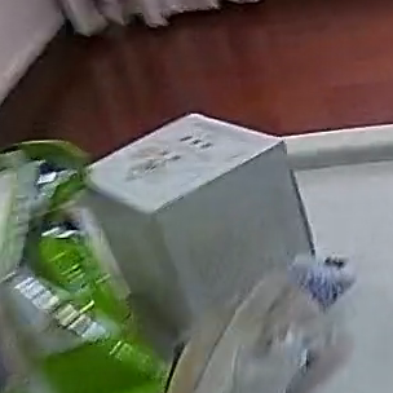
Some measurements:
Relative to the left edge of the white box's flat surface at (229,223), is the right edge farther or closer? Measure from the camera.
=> farther
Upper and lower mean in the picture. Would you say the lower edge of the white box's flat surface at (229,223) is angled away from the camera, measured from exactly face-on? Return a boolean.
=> true
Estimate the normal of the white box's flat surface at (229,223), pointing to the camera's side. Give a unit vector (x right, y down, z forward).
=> (0.48, 0.15, -0.87)
